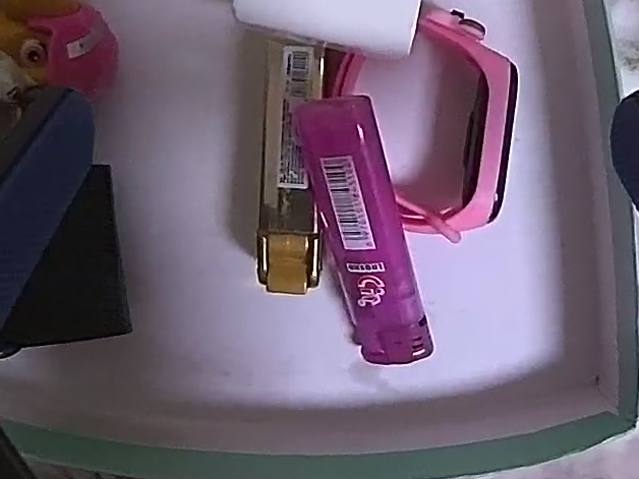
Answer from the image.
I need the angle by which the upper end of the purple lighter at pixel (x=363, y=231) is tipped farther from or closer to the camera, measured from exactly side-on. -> Closer by 27°
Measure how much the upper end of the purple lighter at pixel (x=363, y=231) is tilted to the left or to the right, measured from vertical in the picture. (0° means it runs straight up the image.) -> Left by 15°
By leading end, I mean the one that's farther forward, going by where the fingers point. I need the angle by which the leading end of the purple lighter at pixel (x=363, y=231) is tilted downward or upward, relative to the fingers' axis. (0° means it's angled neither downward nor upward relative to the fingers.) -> Up by 71°
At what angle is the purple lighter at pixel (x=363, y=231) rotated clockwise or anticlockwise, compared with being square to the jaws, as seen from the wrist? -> Anticlockwise by 14°
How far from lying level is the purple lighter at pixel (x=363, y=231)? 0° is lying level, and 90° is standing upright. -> 18°
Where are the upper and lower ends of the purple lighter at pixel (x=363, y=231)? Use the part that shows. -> (x=328, y=95) and (x=399, y=365)
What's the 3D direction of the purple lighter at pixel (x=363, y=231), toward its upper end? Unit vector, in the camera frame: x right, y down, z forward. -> x=-0.23, y=-0.87, z=-0.43
